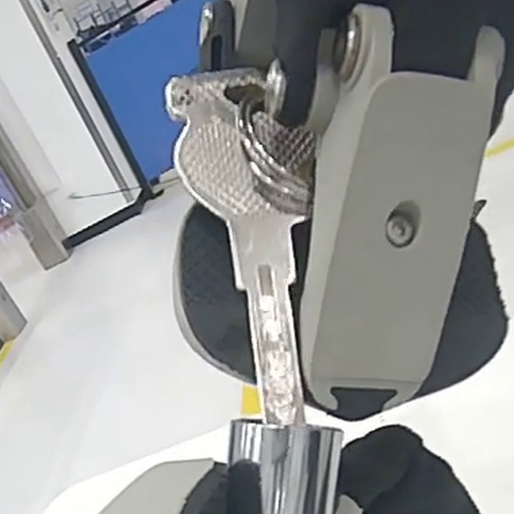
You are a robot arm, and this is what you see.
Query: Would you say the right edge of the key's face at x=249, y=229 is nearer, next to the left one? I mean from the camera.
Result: Yes.
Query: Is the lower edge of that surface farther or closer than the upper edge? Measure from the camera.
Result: Closer.
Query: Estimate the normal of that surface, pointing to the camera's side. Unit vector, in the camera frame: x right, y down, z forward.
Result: [-0.14, -0.23, -0.96]
